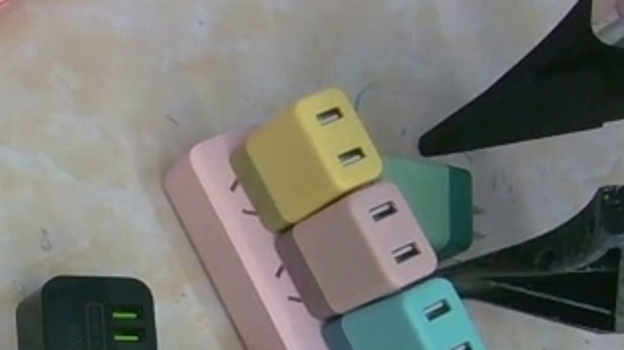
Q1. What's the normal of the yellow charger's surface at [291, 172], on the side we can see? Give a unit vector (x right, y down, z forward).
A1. (-0.65, 0.27, -0.71)

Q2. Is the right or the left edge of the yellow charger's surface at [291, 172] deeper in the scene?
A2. Left.

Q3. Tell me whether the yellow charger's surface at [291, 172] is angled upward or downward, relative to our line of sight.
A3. Down.

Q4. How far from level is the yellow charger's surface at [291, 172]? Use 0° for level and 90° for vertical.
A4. 87°.

